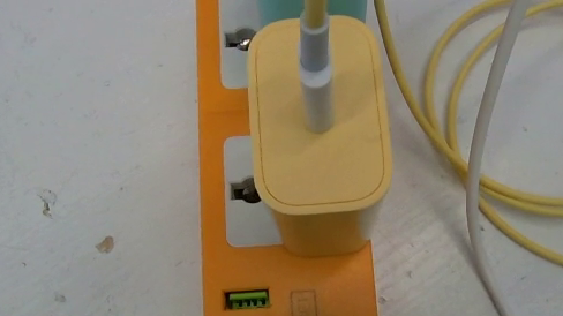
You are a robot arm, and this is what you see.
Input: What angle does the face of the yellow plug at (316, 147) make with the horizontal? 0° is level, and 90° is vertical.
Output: 5°
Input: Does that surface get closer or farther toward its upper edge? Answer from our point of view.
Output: Farther
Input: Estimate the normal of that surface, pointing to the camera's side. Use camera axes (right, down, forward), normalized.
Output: (-0.15, -0.35, -0.92)
